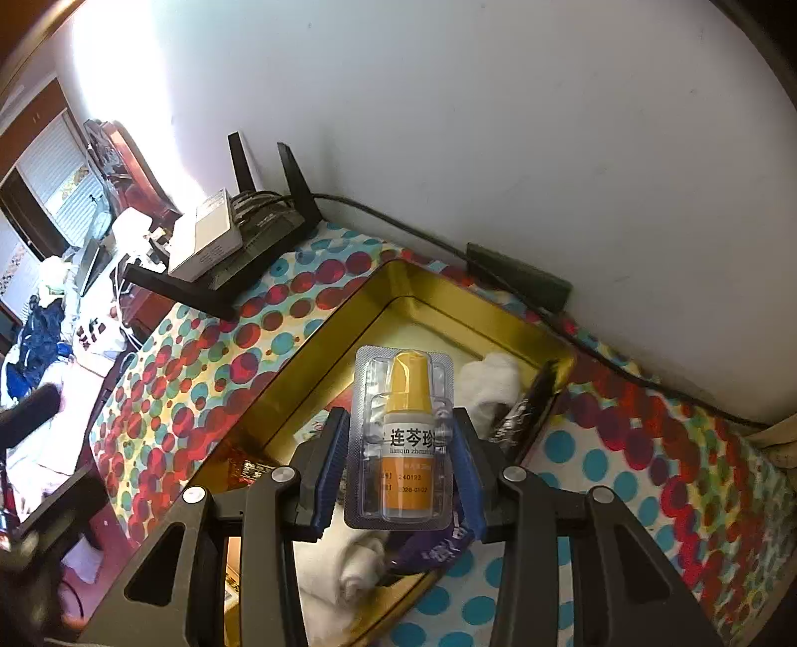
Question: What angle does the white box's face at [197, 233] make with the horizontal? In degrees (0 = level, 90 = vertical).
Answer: 0 degrees

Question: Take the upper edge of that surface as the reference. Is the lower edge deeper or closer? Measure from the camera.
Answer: closer

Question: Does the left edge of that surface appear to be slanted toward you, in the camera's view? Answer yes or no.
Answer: no

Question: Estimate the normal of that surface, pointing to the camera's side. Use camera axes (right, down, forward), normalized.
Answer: x=-0.14, y=-0.53, z=-0.84

